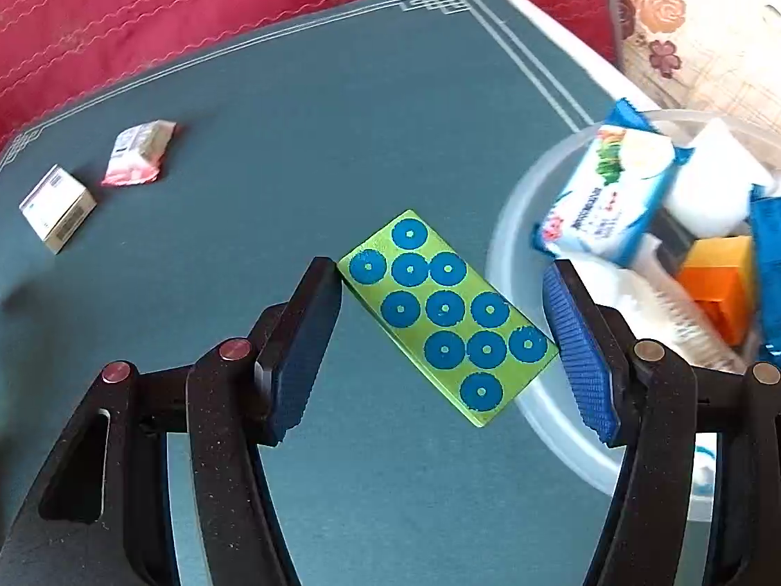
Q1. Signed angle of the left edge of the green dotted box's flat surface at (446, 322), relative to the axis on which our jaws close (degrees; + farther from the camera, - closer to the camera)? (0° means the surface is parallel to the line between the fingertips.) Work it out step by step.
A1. Normal (right, down, forward): (-0.12, -0.24, -0.96)
Line between the fingertips: (0.99, 0.02, -0.11)
Result: 1

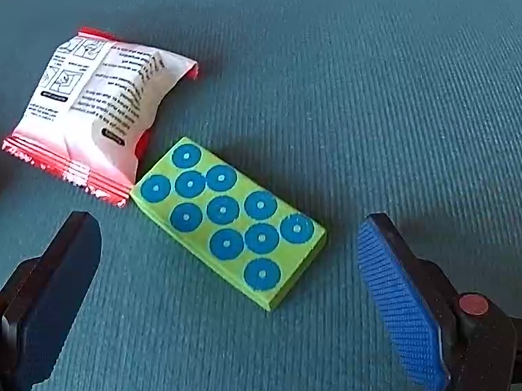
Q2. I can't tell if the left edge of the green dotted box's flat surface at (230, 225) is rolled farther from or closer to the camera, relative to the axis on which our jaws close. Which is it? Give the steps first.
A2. Normal (right, down, forward): (-0.10, -0.42, -0.90)
Line between the fingertips: (1.00, -0.01, 0.09)
Result: Farther from the camera

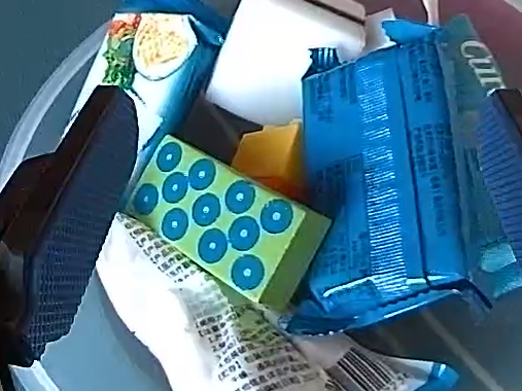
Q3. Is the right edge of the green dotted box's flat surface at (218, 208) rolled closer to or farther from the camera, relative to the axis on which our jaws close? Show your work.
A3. Normal (right, down, forward): (-0.49, -0.30, -0.82)
Line between the fingertips: (1.00, 0.02, -0.06)
Result: Closer to the camera

